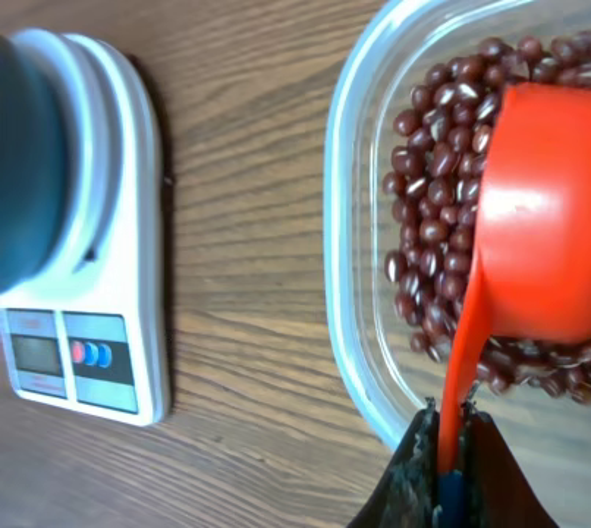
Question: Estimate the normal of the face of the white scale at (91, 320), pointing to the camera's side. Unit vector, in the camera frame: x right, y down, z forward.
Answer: (-0.71, 0.09, -0.69)

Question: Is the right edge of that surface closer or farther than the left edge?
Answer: closer

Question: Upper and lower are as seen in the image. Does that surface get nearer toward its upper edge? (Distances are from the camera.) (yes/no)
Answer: yes

